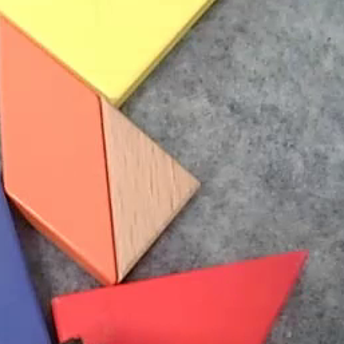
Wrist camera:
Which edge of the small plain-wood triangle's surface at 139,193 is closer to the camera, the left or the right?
left
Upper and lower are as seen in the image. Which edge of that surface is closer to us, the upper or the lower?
lower
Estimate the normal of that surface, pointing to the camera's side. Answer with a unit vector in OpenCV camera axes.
[0.30, -0.36, -0.88]
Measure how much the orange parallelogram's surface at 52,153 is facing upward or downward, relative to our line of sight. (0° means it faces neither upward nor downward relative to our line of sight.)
up by 22 deg
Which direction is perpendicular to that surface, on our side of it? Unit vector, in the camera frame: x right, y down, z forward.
[0.27, -0.35, -0.90]
